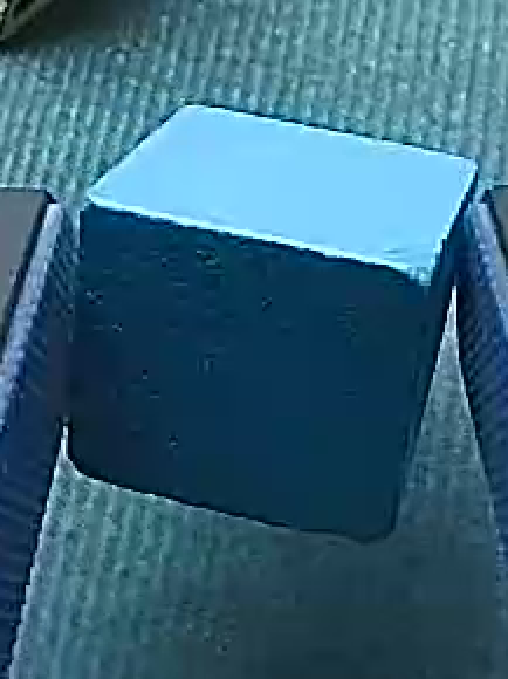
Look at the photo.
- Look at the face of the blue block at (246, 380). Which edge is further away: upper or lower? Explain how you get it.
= Normal (right, down, forward): x=-0.23, y=0.54, z=-0.81
Result: Lower.
